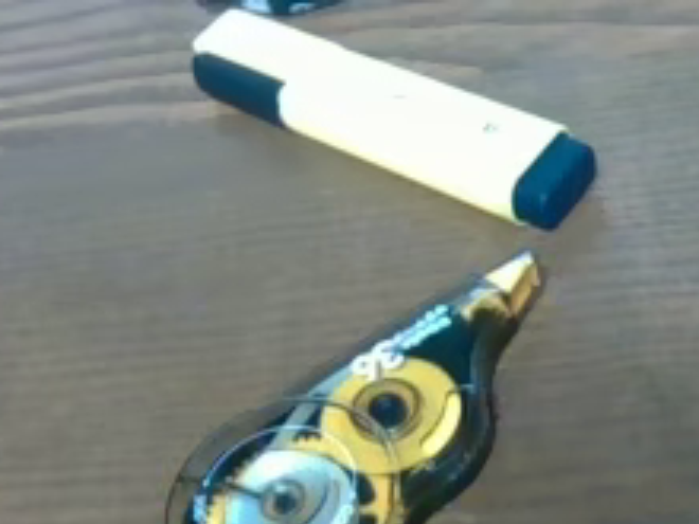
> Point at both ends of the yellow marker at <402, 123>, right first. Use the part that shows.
<588, 193> and <194, 46>
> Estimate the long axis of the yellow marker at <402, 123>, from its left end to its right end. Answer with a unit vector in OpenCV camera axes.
x=0.71, y=0.30, z=-0.63
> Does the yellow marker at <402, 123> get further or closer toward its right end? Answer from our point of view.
closer
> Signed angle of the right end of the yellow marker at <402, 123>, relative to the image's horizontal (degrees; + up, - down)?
-21
